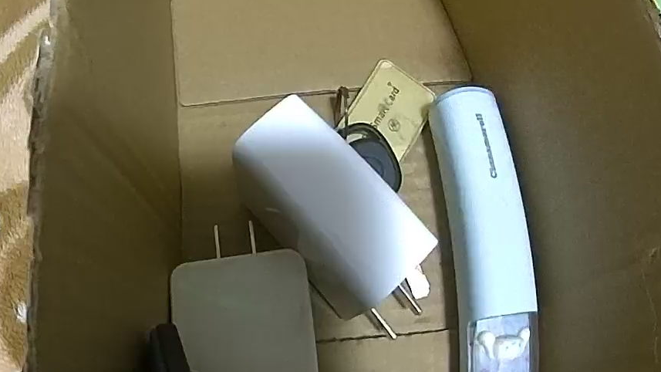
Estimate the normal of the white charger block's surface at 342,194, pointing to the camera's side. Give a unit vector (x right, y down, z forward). [0.08, -0.33, -0.94]
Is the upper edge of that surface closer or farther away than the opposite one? farther away
